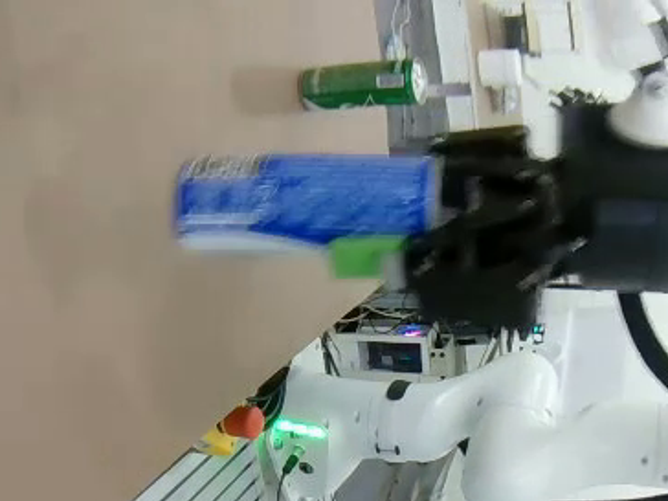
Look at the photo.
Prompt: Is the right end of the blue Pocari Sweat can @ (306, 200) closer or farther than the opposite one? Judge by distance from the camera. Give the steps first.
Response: Ends: right (439, 190); left (174, 216)
Axis, left to right (right, down, forward): (0.99, -0.08, -0.13)
Result: closer

